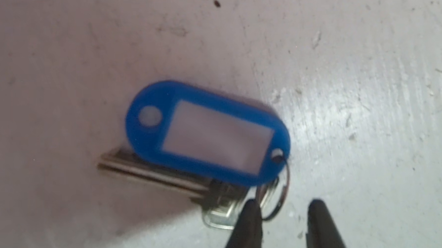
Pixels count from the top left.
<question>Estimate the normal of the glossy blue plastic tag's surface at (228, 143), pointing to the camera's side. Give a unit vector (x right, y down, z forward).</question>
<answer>[0.11, 0.44, -0.89]</answer>
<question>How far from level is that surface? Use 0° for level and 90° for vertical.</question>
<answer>1 degree</answer>
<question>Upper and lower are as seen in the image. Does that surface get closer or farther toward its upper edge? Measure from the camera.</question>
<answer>closer</answer>
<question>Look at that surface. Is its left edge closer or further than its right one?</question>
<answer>closer</answer>
